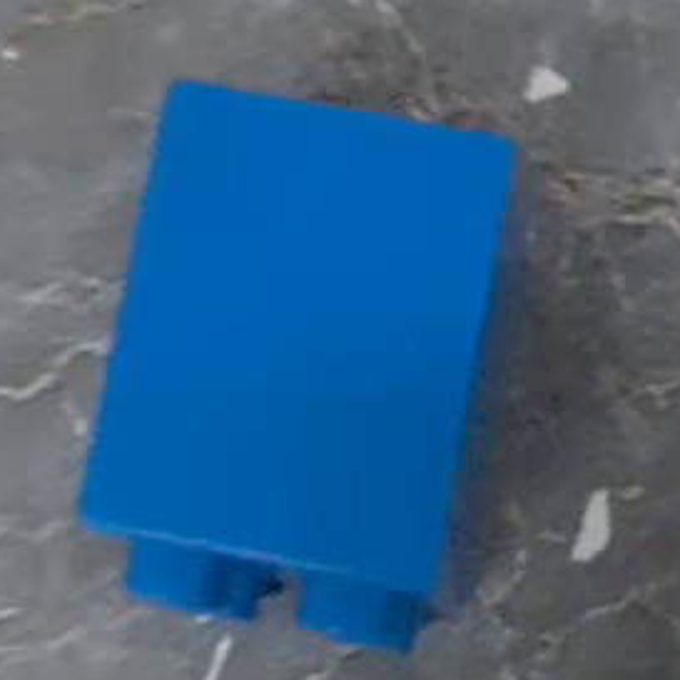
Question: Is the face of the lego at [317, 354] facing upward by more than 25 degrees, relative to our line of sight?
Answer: No

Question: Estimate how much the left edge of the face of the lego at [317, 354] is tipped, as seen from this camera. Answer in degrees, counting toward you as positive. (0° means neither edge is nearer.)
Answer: -8

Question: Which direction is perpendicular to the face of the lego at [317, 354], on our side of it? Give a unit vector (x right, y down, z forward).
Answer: [-0.13, -0.23, -0.96]

